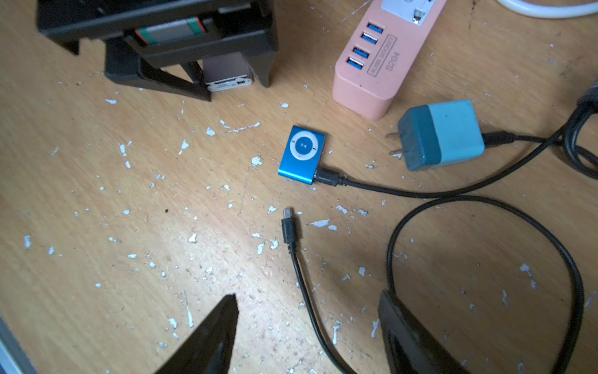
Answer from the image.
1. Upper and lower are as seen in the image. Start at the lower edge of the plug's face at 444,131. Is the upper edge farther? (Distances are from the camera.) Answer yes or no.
yes
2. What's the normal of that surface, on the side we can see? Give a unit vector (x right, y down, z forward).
(-0.10, -0.13, -0.99)
